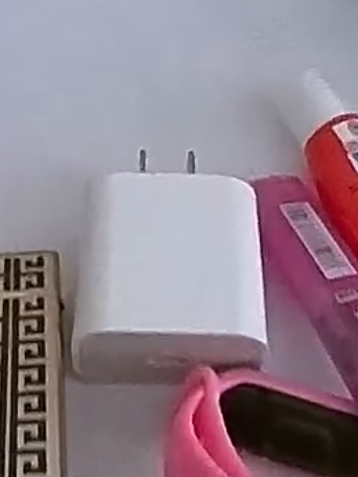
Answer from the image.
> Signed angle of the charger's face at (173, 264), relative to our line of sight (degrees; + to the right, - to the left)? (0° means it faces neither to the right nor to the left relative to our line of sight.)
6
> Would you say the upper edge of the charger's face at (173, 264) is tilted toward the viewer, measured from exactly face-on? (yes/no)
no
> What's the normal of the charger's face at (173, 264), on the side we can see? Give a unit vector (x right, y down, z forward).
x=0.09, y=-0.54, z=-0.83
